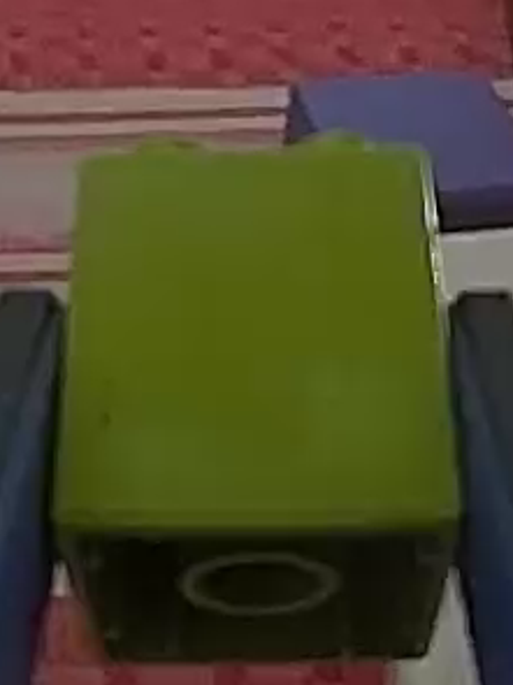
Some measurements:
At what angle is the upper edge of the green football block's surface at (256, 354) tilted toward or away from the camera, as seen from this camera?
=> 32 degrees away from the camera
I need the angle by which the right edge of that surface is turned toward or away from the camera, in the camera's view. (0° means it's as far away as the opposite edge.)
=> 0 degrees
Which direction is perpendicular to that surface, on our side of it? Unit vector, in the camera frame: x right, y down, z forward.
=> [0.01, -0.54, -0.84]
